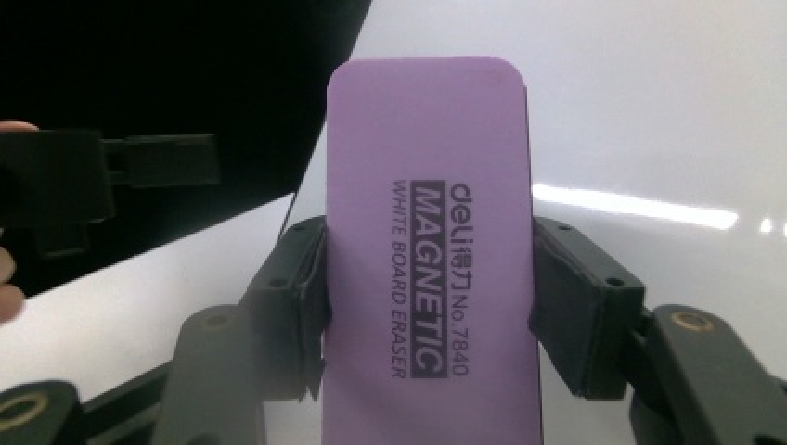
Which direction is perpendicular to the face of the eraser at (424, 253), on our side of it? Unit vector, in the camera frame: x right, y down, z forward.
[-0.01, -0.07, -1.00]

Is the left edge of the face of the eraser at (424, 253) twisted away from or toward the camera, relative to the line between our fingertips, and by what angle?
1 degree away

